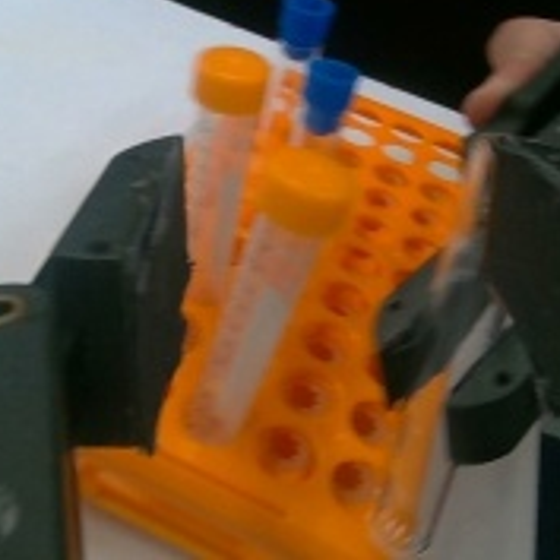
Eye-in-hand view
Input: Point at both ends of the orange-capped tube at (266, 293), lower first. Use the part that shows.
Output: (207, 441) and (323, 154)
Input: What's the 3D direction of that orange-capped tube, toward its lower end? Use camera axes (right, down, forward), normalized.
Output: (-0.30, 0.72, 0.62)
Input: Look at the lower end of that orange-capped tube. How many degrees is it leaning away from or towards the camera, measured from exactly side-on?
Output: 42 degrees away from the camera.
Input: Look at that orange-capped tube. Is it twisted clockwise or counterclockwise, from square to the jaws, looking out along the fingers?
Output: Clockwise.
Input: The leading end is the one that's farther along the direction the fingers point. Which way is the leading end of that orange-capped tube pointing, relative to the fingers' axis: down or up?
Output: Down.
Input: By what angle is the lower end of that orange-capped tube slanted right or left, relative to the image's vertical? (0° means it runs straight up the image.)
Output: 22 degrees left.
